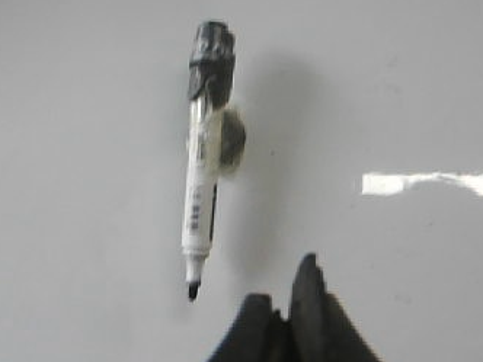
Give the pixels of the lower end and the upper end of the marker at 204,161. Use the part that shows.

192,300 and 215,21

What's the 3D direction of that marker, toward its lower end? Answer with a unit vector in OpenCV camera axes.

x=-0.08, y=1.00, z=0.00

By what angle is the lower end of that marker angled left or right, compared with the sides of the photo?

5 degrees left

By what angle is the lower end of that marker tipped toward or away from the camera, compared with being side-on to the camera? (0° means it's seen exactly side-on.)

1 degree toward

